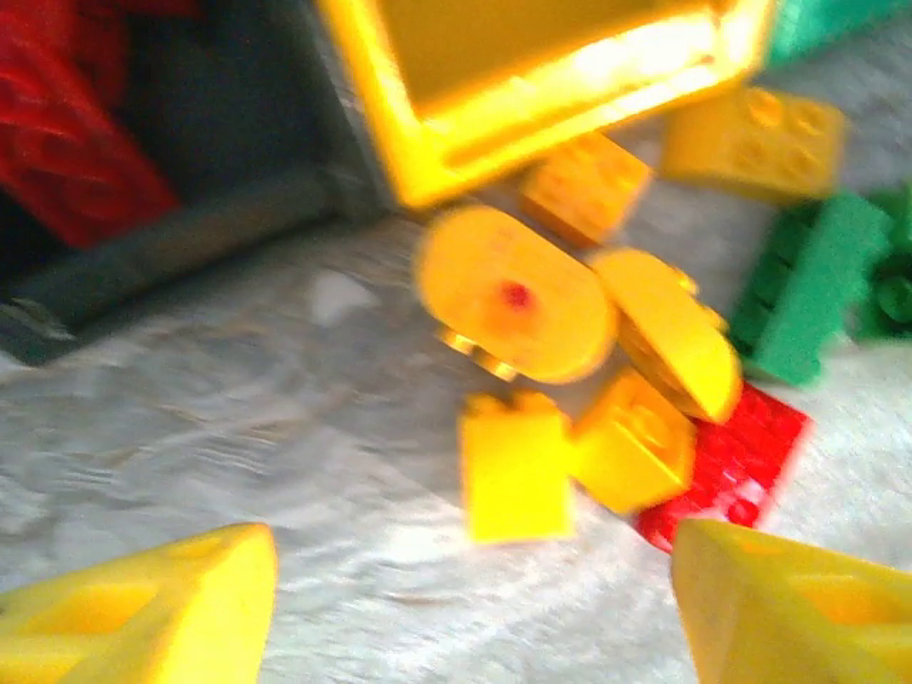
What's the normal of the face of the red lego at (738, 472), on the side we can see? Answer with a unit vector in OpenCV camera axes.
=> [0.06, 0.04, -1.00]
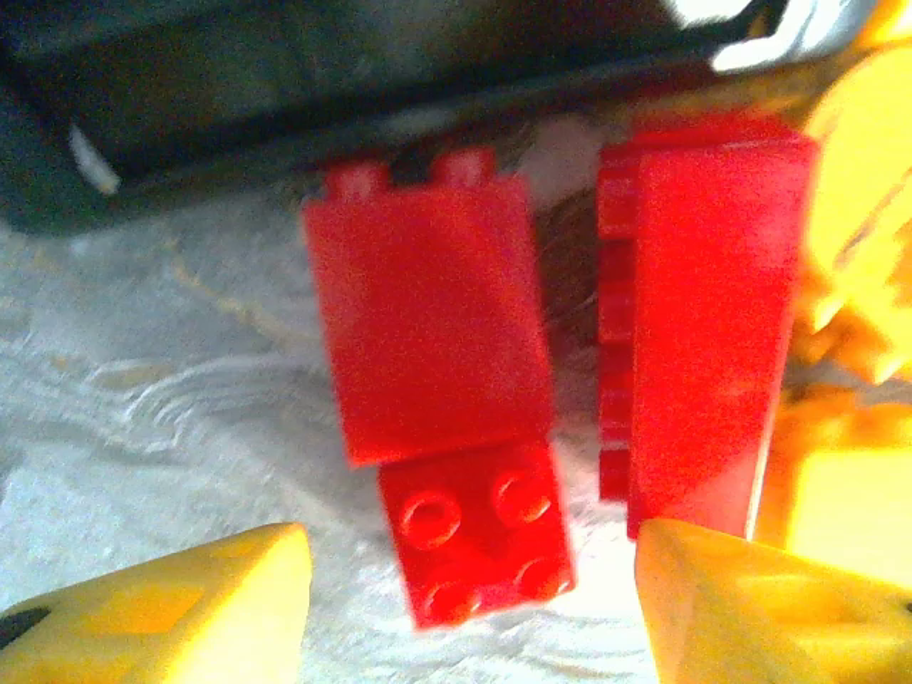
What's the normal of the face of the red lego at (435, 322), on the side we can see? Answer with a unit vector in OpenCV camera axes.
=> [0.08, 0.17, -0.98]
